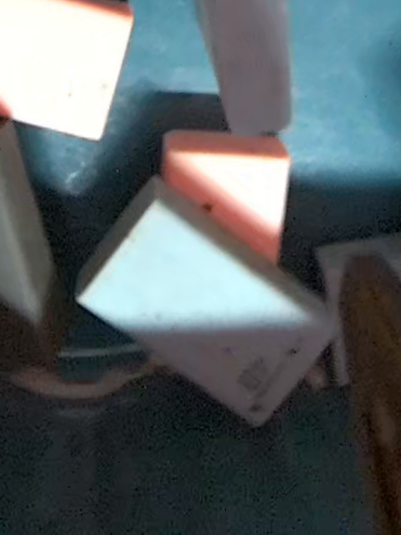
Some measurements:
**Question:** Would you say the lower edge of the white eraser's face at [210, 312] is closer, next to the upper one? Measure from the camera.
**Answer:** no

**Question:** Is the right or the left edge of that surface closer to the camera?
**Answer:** the left edge

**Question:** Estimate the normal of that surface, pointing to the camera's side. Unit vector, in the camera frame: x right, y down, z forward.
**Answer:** x=0.12, y=0.57, z=-0.81

